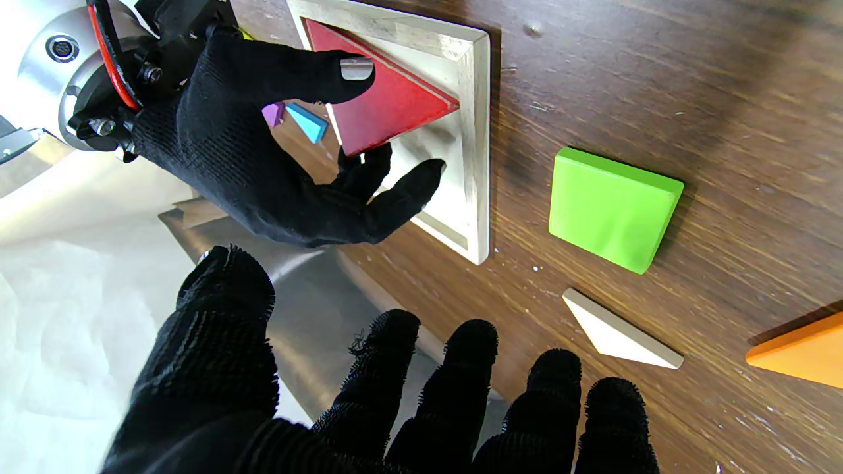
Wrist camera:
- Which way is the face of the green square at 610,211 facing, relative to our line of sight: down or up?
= down
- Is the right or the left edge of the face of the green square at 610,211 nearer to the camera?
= right
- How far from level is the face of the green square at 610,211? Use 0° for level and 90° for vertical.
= 0 degrees
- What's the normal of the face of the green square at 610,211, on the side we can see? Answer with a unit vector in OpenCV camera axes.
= (-0.71, 0.60, -0.38)
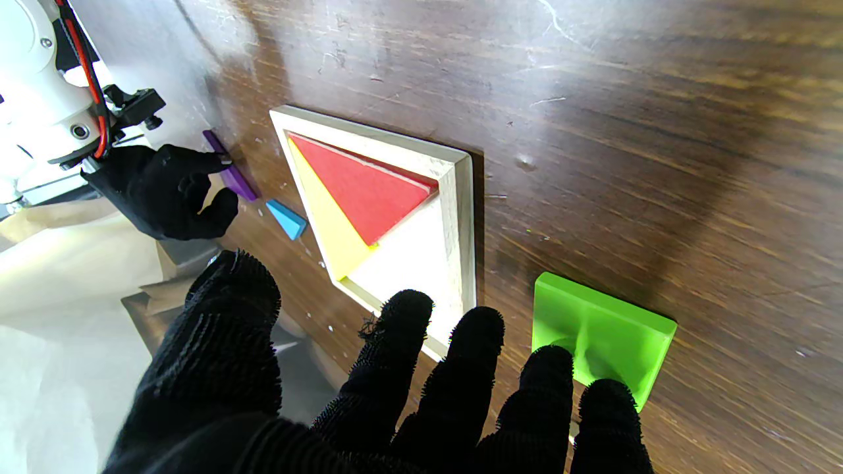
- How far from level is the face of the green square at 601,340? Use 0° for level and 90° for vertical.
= 1 degree
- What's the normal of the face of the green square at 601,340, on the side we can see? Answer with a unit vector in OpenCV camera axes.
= (-0.68, 0.49, -0.54)
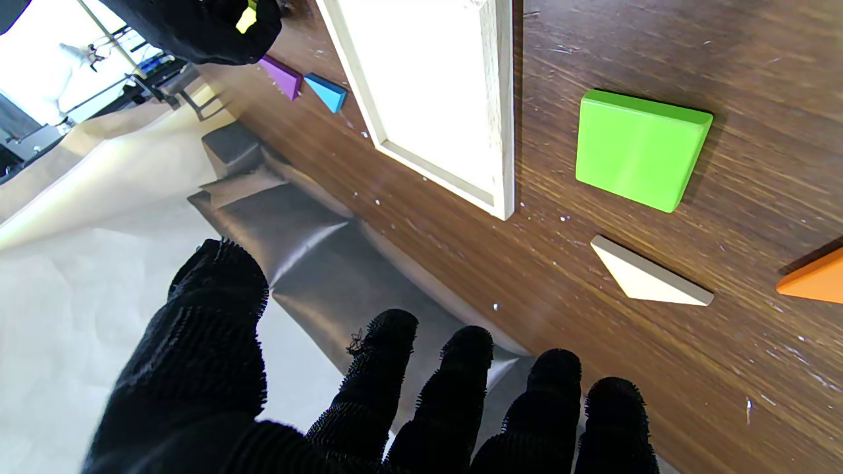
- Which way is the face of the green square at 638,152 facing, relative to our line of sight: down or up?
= down
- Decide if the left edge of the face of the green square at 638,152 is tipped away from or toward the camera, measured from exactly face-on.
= away
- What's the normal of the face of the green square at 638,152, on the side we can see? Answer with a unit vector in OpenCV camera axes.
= (-0.69, 0.66, -0.29)
